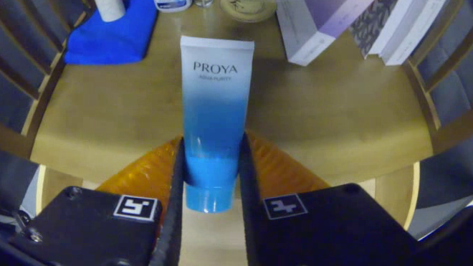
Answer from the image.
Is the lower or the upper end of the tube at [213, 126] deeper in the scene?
The lower end.

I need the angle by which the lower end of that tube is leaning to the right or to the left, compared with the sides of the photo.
To the left by 3°.

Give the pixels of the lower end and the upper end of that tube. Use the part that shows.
[208, 212] and [218, 37]

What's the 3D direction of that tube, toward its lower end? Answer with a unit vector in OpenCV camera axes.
[-0.06, 0.95, 0.32]

